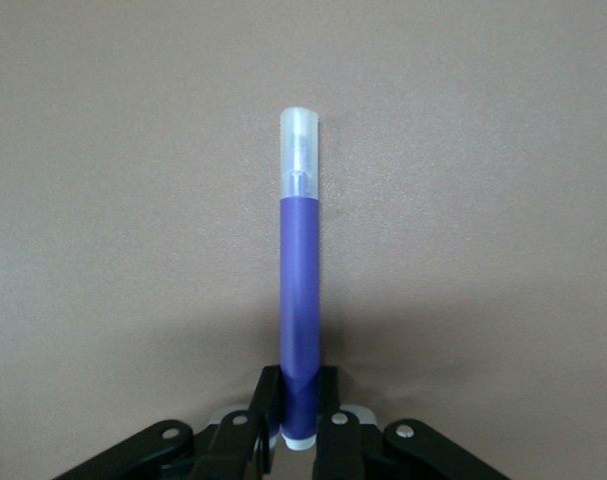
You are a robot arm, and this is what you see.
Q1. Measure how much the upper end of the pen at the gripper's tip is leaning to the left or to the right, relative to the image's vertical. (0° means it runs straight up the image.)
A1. 0°

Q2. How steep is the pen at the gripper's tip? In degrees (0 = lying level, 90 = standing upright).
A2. 2°

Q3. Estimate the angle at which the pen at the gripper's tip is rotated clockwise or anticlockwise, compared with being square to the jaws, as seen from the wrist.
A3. 1° clockwise

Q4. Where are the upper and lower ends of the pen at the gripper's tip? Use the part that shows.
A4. (299, 107) and (301, 449)

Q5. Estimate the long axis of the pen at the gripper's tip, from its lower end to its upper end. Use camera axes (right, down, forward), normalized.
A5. (0.00, -1.00, 0.05)

